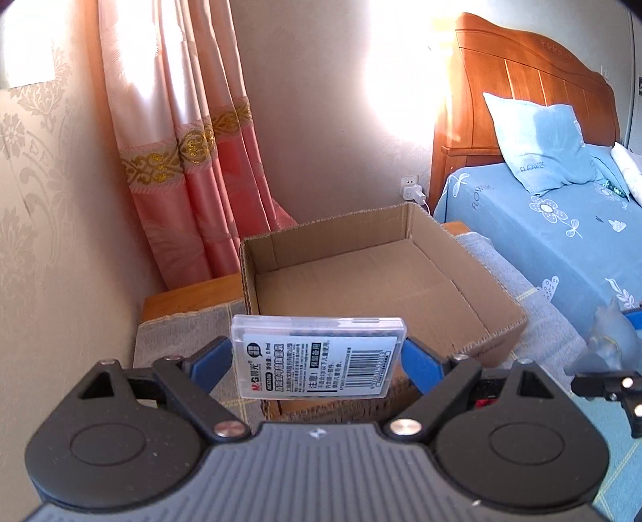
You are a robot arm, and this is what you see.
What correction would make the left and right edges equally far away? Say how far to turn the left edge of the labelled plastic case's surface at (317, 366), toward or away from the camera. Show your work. Normal (right, down, forward): x=0.06, y=0.27, z=-0.96
Result: Turn it away from the camera by 4 degrees
